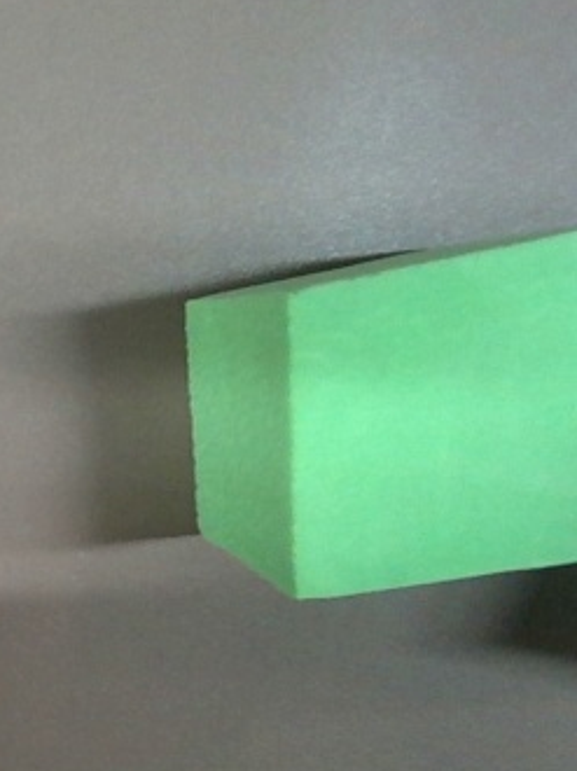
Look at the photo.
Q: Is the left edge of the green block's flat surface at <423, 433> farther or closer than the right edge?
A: closer
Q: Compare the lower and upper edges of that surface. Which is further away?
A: the lower edge
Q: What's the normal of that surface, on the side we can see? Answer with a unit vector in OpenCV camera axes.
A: (0.37, 0.08, -0.93)
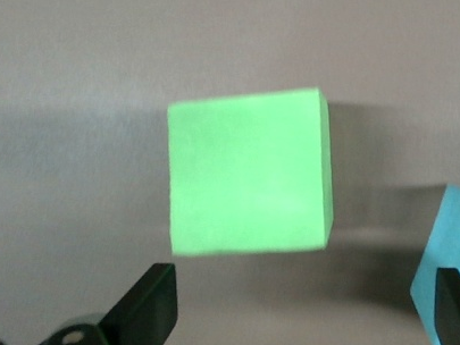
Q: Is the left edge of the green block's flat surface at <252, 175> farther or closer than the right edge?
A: farther
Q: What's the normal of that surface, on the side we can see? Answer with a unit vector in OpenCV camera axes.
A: (-0.28, 0.07, -0.96)
